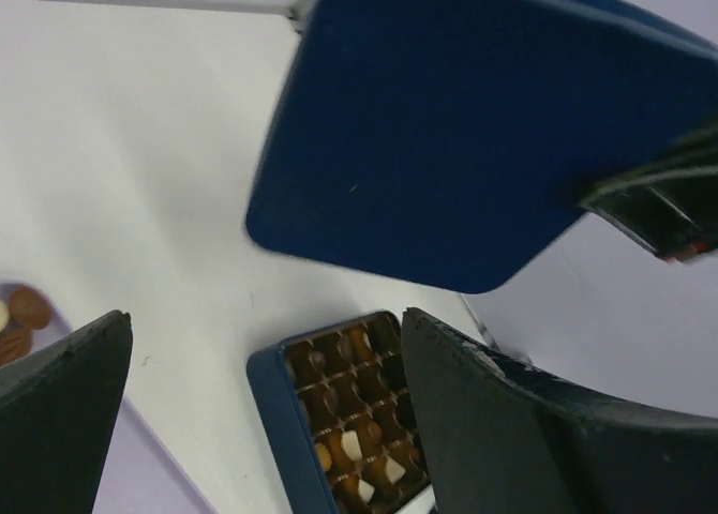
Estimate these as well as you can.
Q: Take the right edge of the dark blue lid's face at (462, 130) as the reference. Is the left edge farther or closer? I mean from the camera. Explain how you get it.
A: Normal (right, down, forward): (0.07, 0.76, -0.65)
Result: closer
